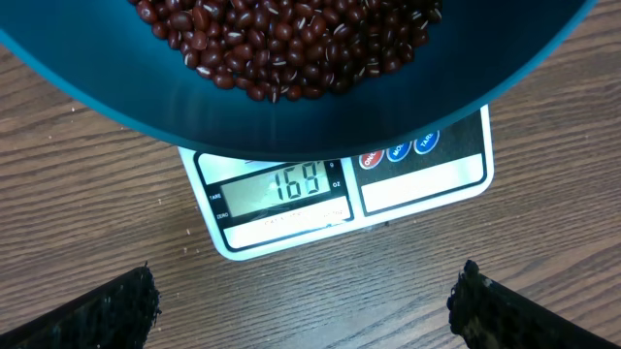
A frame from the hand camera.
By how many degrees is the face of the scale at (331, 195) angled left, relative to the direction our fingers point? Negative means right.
-5

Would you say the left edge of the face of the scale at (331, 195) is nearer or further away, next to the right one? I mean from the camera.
nearer

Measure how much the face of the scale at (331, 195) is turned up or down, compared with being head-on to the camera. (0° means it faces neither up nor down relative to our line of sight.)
18 deg down

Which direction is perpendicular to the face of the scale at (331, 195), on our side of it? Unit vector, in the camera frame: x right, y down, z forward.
(0.08, 0.24, -0.97)

